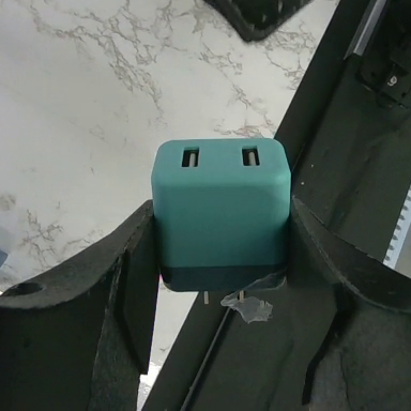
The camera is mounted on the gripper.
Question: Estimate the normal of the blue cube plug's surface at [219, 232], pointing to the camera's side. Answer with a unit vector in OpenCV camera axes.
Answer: [-0.01, 0.55, -0.84]

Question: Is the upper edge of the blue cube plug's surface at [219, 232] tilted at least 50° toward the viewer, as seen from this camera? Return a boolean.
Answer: false

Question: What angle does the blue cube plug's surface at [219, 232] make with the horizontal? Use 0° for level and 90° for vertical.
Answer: 39°

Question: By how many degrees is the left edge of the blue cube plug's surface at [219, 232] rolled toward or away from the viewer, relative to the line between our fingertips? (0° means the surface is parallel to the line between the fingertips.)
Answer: toward the viewer by 2°

